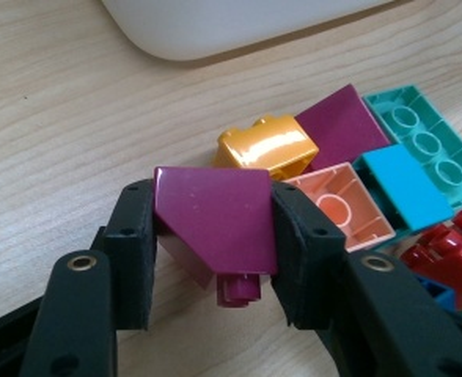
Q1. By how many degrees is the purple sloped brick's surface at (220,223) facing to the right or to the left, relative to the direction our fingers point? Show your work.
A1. Normal (right, down, forward): (0.12, -0.32, -0.94)
Fingers: (-0.15, -0.30, 0.94)
Result: Left by 2 degrees

